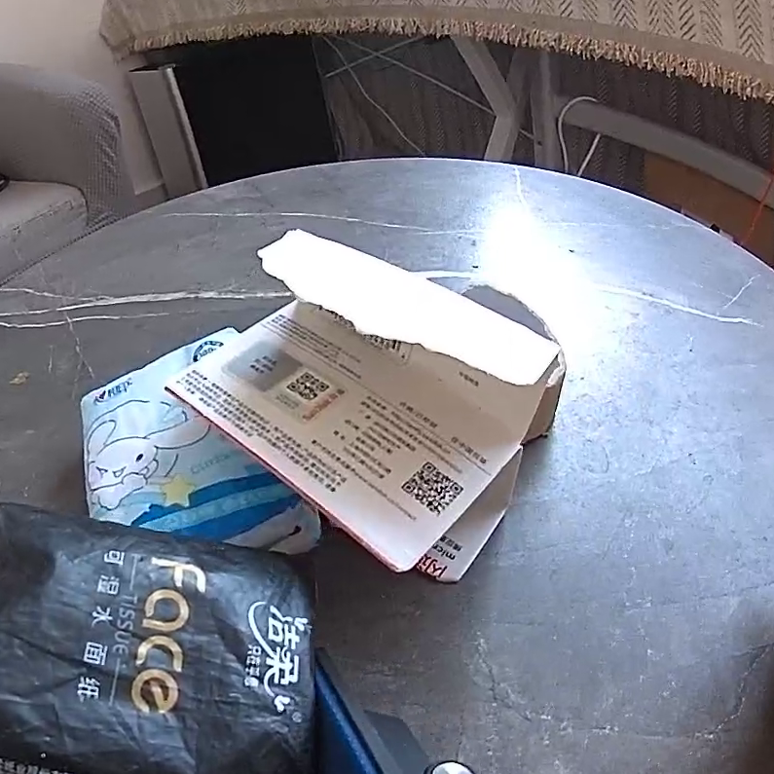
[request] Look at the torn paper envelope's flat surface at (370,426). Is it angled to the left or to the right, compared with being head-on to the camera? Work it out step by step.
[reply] Normal (right, down, forward): [0.13, -0.73, -0.67]
Result: Right
